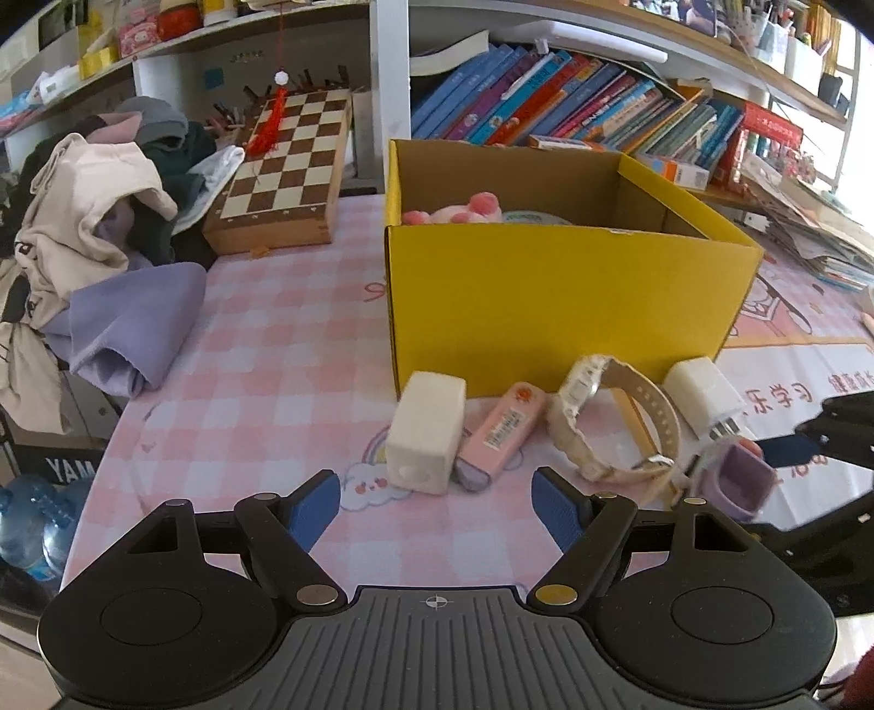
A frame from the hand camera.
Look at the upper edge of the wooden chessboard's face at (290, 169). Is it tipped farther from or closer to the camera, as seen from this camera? Farther
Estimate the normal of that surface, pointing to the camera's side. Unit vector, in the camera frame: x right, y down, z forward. x=0.03, y=-0.39, z=-0.92
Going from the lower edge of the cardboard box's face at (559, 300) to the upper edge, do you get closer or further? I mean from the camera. Closer
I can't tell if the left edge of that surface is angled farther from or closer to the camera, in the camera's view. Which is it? Closer
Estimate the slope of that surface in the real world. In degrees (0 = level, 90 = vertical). 90°
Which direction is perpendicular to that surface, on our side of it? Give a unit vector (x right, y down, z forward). x=0.10, y=0.66, z=-0.74
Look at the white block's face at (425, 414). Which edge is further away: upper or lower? Upper
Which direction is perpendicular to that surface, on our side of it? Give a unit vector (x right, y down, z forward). x=0.03, y=-0.74, z=-0.67
